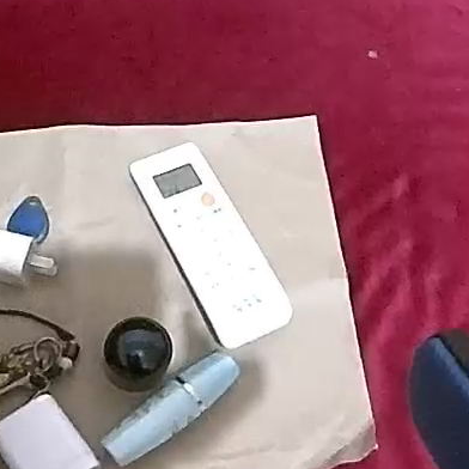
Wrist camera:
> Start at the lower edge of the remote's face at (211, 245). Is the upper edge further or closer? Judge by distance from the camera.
Further
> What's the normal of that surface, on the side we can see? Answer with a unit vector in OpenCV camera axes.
[0.08, -0.47, -0.88]
